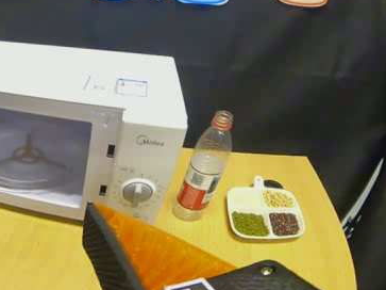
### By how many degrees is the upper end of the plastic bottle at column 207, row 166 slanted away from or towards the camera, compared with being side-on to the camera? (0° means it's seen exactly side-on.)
26 deg towards

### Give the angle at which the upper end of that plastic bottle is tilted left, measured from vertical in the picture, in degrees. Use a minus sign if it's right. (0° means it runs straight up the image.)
-21

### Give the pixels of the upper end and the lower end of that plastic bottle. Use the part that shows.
column 225, row 110 and column 184, row 220

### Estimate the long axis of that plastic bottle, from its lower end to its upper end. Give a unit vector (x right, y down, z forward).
(0.24, -0.89, -0.38)

